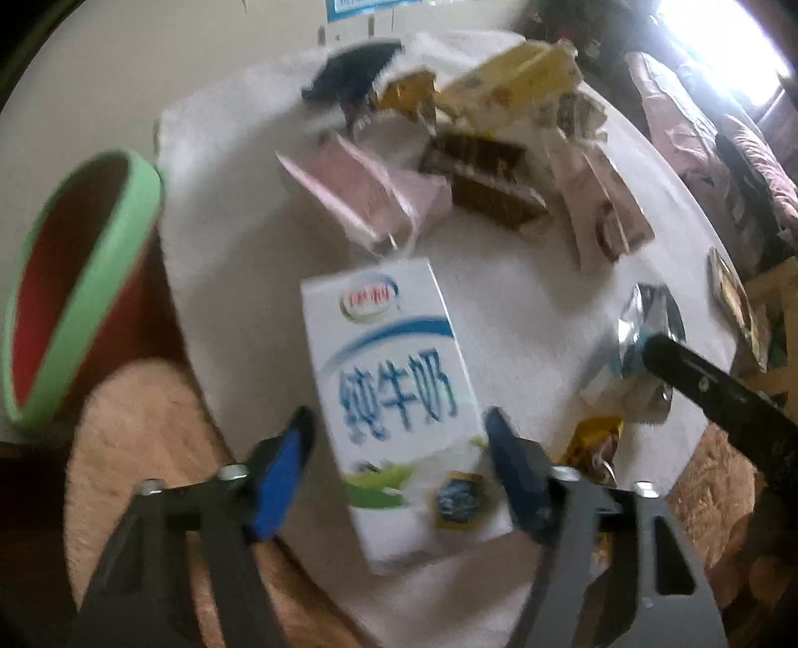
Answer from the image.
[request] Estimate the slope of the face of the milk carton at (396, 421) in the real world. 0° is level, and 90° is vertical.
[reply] 2°.
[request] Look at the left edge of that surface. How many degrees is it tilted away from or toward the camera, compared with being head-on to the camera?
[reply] Toward the camera by 4°.
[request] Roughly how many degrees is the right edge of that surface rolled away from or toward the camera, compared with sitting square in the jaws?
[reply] Away from the camera by 4°.
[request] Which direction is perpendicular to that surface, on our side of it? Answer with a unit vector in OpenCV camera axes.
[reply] [0.08, -0.28, -0.96]
